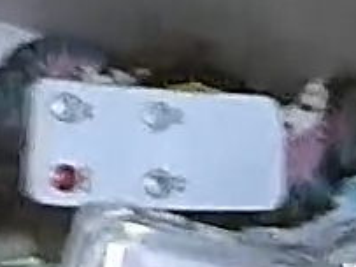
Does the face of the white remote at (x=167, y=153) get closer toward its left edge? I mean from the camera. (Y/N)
Y
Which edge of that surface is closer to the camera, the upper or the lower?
The lower edge
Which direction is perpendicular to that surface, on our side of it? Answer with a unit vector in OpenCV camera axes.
[0.48, -0.15, -0.87]
